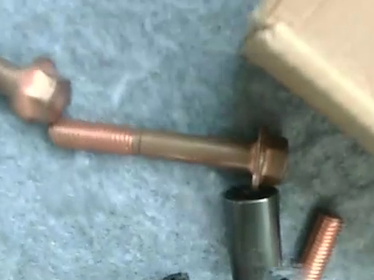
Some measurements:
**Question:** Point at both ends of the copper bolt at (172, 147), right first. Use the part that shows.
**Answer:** (286, 162) and (49, 130)

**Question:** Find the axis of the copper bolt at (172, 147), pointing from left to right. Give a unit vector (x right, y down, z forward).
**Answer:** x=0.98, y=0.12, z=-0.17

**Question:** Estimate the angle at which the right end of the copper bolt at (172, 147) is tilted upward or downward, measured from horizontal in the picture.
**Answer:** 8 degrees down.

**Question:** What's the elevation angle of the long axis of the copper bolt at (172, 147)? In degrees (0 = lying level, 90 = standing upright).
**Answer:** 5 degrees.

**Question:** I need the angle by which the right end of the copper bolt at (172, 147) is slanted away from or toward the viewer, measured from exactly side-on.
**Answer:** 13 degrees toward.

